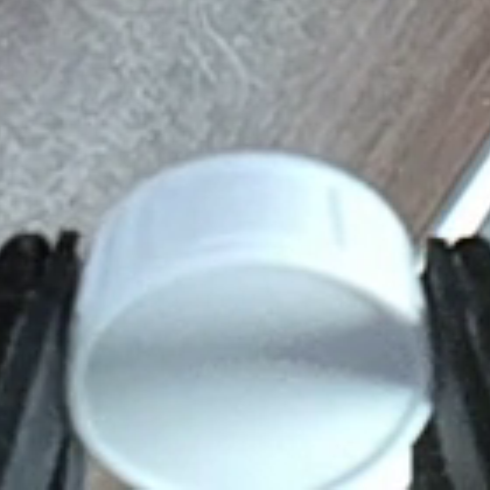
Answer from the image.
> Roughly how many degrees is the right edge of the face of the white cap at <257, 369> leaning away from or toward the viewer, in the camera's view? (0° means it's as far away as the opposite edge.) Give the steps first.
Normal (right, down, forward): (0.04, 0.59, -0.81)
Result: 4 deg away.
